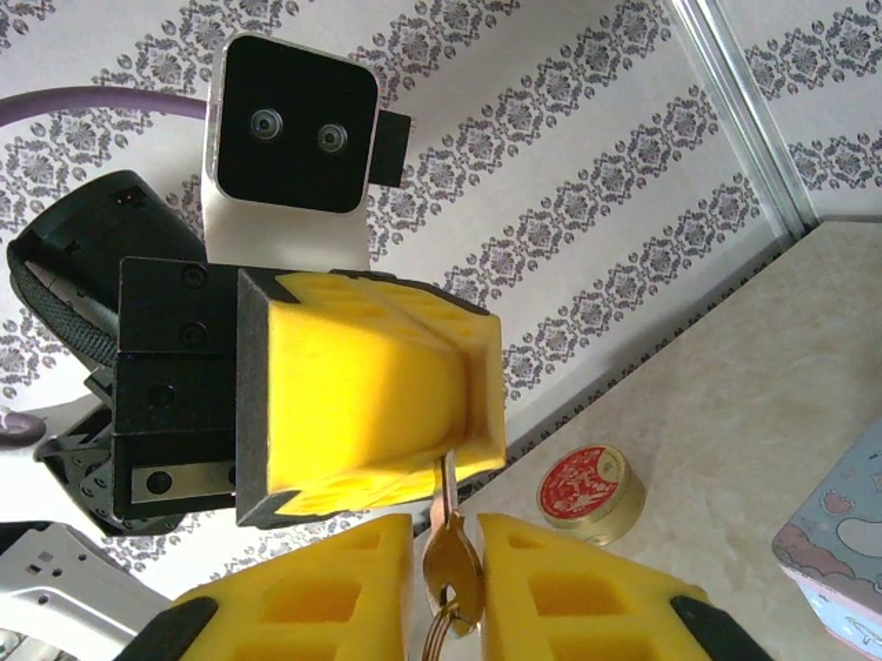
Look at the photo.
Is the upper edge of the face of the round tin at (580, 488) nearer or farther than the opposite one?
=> farther
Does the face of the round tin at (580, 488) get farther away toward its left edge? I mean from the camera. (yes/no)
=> yes
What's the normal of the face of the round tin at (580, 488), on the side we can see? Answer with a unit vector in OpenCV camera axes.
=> (-0.58, -0.76, -0.29)
